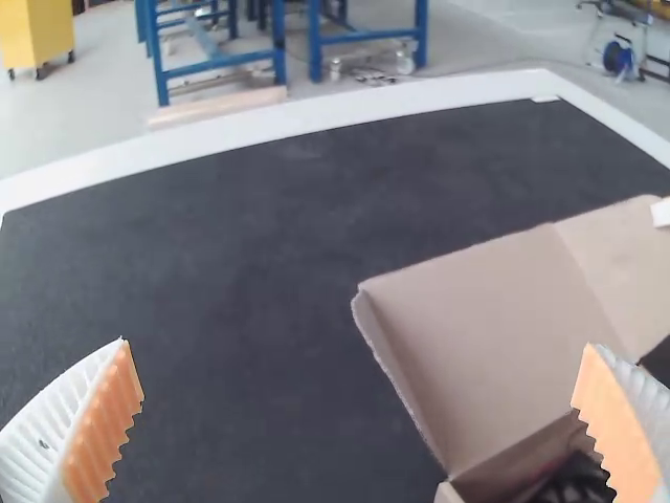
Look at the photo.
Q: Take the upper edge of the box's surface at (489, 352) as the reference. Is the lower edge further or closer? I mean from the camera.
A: closer
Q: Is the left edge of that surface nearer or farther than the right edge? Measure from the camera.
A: nearer
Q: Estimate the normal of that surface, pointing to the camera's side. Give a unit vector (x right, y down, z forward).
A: x=0.20, y=-0.45, z=-0.87
